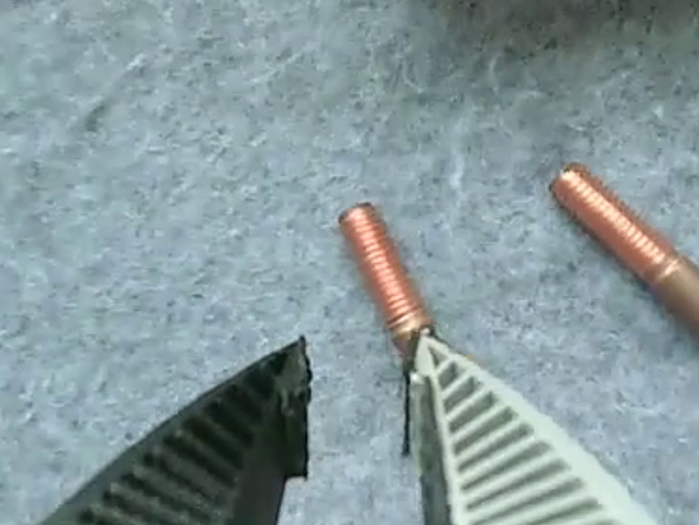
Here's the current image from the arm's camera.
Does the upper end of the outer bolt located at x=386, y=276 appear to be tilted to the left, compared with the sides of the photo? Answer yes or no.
yes
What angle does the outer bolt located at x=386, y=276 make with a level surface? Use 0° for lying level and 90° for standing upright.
6 degrees
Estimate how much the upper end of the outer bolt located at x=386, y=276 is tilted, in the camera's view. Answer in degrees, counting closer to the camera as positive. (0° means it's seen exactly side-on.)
-8
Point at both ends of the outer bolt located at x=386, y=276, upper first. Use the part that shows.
x=352, y=207 and x=421, y=346
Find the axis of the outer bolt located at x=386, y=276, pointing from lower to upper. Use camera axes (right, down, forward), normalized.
[-0.43, -0.89, 0.17]
